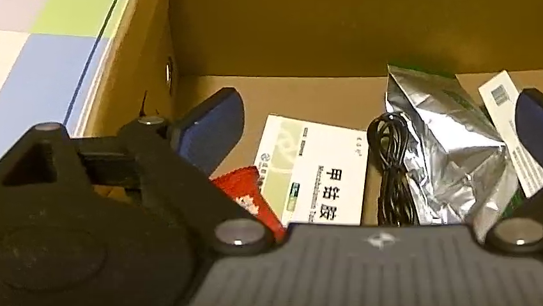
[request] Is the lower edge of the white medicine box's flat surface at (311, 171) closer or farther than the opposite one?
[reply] closer
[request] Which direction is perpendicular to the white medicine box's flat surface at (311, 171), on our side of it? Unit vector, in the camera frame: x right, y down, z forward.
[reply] (-0.02, -0.54, -0.84)
